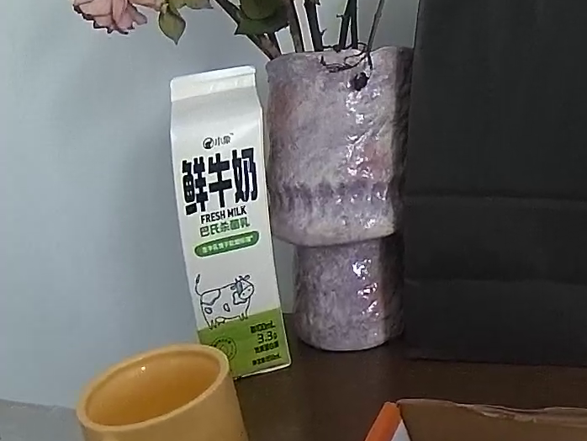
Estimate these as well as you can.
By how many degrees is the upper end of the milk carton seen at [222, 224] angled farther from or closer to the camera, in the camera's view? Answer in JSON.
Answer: {"direction": "closer", "degrees": 8}
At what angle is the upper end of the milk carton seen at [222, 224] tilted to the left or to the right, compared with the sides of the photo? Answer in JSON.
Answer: {"direction": "left", "degrees": 7}
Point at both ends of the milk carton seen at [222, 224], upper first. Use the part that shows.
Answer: [211, 69] and [250, 377]
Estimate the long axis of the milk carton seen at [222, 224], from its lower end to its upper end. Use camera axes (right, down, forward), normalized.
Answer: x=-0.14, y=-0.98, z=-0.15
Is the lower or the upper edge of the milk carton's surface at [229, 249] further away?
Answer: lower
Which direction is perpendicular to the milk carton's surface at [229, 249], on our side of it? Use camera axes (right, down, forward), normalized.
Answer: x=0.19, y=0.15, z=-0.97
